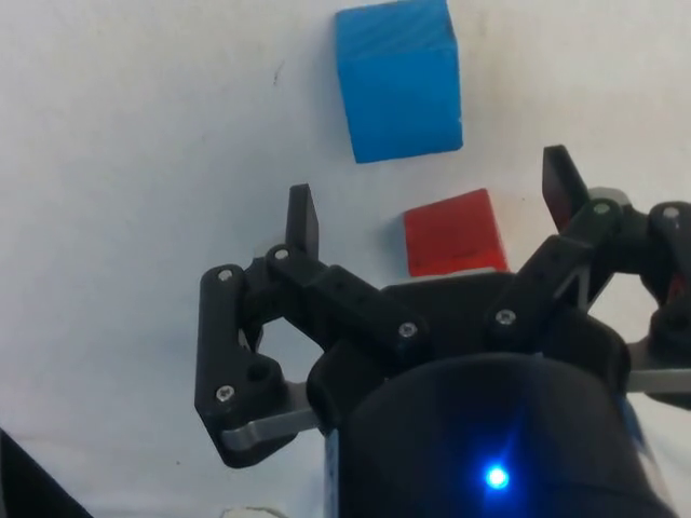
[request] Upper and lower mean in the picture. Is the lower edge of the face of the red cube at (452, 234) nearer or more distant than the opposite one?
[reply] nearer
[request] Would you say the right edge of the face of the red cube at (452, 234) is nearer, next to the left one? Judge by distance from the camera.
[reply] yes
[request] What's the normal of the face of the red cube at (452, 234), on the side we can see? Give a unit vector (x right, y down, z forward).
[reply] x=-0.36, y=-0.67, z=-0.65
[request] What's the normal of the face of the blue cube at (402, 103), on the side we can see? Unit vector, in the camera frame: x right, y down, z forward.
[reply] x=-0.03, y=0.68, z=-0.73
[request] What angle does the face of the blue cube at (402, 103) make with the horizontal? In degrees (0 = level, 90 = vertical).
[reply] 1°
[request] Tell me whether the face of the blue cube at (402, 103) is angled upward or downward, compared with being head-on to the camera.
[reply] down
